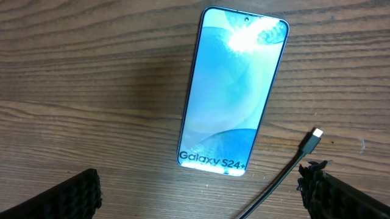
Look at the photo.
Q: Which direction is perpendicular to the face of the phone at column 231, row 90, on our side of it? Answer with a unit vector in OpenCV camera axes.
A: x=-0.06, y=0.31, z=-0.95
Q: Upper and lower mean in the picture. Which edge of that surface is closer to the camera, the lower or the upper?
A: The upper edge
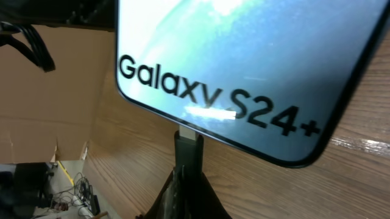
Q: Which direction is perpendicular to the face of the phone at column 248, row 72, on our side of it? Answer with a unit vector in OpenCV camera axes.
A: x=-0.41, y=0.24, z=-0.88
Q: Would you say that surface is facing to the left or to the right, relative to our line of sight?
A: Left
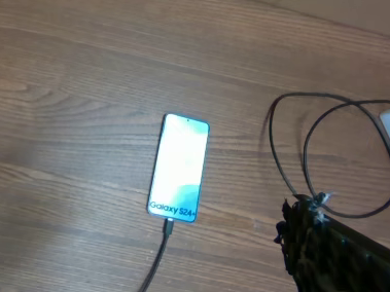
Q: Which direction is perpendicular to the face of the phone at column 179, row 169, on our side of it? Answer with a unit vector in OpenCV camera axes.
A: x=0.39, y=-0.12, z=-0.91
